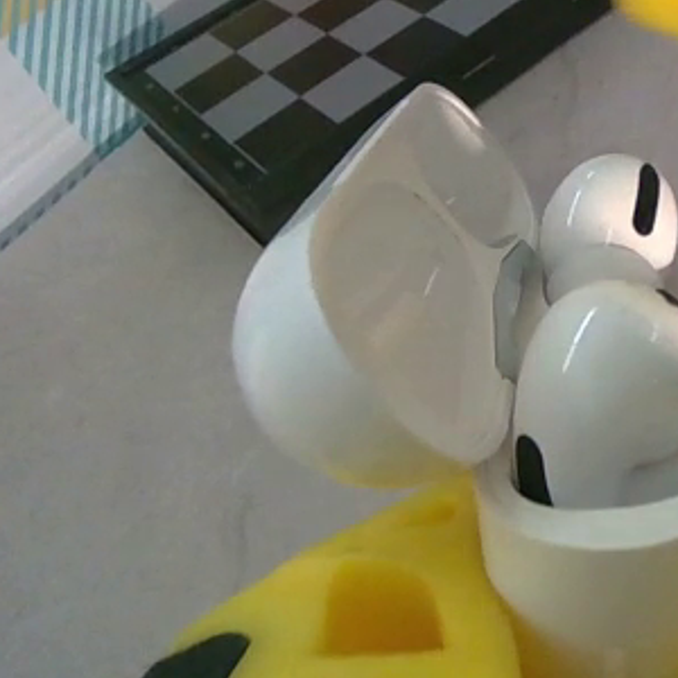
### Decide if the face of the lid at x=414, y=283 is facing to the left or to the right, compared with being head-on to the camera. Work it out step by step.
Normal (right, down, forward): [0.69, -0.50, -0.52]
Result: to the right

